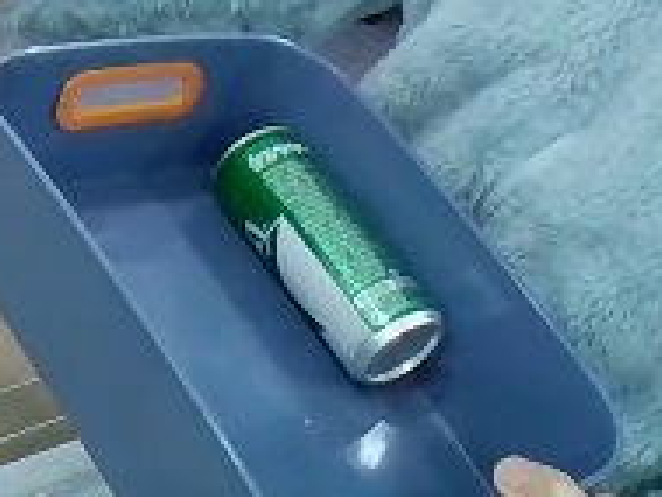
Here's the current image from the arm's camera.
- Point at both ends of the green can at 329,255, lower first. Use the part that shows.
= 419,367 and 236,145
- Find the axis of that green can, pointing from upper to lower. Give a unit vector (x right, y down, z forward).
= (0.55, 0.69, -0.46)
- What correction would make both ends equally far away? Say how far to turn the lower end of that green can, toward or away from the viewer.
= turn it away from the viewer by 28°
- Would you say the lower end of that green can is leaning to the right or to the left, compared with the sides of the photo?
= right
